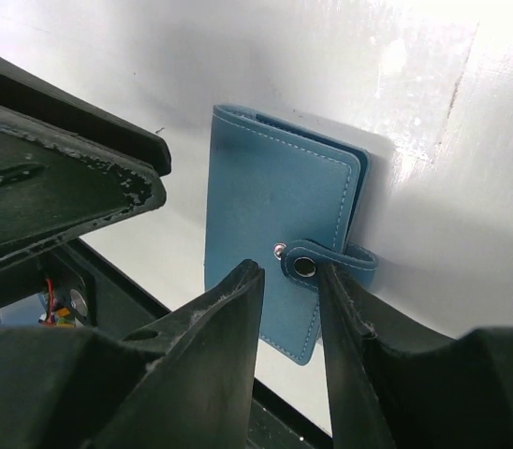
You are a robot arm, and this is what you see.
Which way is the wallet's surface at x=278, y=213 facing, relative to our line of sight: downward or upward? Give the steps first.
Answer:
Normal (right, down, forward): (-0.64, 0.32, -0.70)
Result: down
